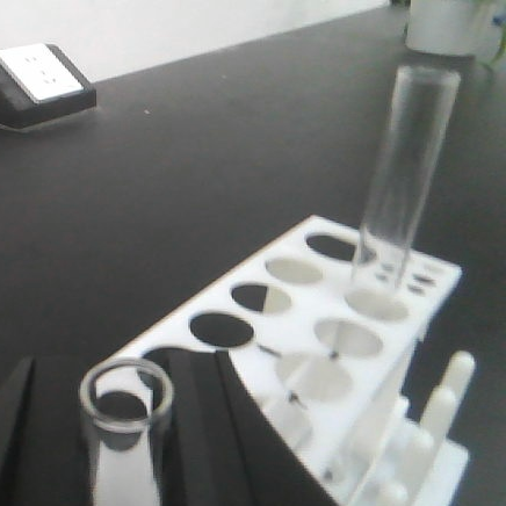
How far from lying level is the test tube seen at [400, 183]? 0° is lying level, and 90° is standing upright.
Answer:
87°.
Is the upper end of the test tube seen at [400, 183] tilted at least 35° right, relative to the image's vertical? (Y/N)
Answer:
N
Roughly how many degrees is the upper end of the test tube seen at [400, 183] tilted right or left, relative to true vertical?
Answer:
2° left.
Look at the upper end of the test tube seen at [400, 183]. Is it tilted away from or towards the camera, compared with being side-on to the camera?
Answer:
Towards.
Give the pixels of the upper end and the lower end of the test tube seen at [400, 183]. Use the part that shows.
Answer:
[431, 67] and [371, 290]
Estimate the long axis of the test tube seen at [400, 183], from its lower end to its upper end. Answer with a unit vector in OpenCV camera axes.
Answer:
x=0.11, y=-0.85, z=-0.52
